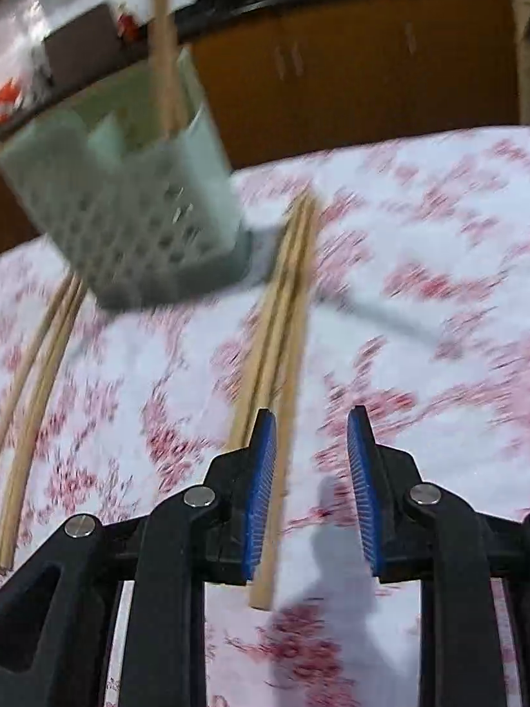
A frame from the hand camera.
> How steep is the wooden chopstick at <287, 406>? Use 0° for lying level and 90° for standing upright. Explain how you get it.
Ends: upper <314, 199>; lower <263, 610>
Axis, lower to upper (right, down, forward): (0.15, -0.81, 0.56)
Up: (-0.31, -0.58, -0.75)
Result: 0°
